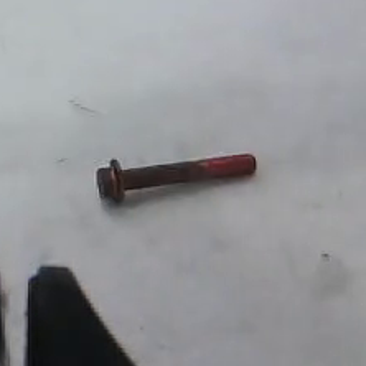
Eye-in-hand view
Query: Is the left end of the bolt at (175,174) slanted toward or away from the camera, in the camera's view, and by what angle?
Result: Toward by 10°.
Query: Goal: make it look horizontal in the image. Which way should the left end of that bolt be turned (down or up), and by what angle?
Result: Turn it up by 8°.
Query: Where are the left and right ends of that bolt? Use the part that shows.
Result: (97,184) and (256,163)
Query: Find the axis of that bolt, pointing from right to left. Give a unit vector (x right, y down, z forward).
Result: (-0.97, 0.14, -0.18)
